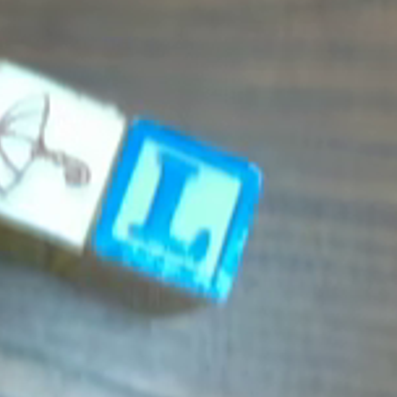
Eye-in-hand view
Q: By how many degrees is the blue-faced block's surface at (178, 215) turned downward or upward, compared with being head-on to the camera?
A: Up by 13 degrees
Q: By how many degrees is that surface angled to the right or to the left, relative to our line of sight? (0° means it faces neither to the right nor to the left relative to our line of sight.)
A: Right by 18 degrees
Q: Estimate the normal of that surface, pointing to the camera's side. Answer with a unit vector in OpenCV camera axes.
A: [0.33, -0.24, -0.91]
